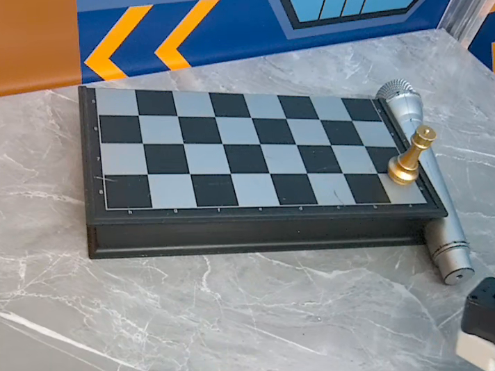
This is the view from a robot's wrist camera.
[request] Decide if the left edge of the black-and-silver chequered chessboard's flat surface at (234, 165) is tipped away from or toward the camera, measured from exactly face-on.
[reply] Toward
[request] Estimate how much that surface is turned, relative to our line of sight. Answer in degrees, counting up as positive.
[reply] 50
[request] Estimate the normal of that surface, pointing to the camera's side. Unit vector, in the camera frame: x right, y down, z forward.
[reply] (0.22, -0.72, -0.66)
